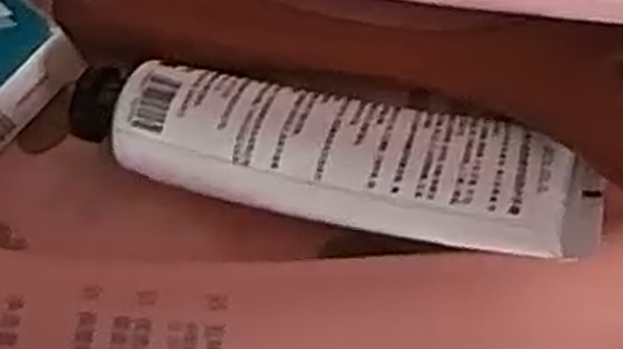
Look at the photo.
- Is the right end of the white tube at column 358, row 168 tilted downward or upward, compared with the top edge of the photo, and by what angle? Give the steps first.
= Ends: right column 607, row 210; left column 114, row 101
Result: downward by 12 degrees
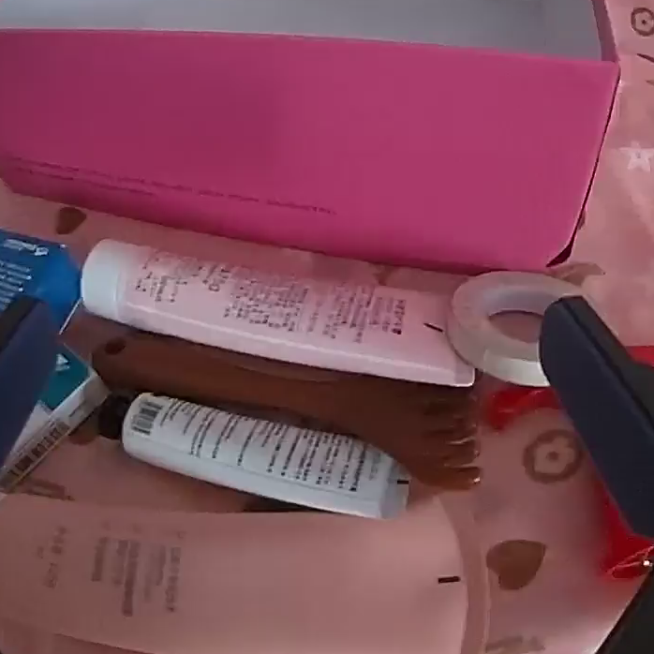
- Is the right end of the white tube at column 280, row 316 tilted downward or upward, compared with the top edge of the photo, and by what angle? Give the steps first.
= Ends: right column 480, row 348; left column 83, row 269
Result: downward by 11 degrees
